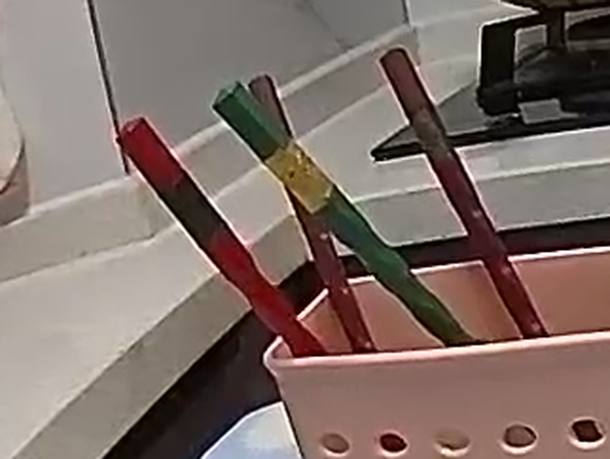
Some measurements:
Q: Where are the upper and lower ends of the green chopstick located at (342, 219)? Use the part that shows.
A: (219, 92) and (467, 347)
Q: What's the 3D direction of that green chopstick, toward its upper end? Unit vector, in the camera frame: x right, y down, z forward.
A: [-0.68, -0.67, -0.29]
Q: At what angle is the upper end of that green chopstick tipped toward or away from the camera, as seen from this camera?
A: Toward by 18 degrees
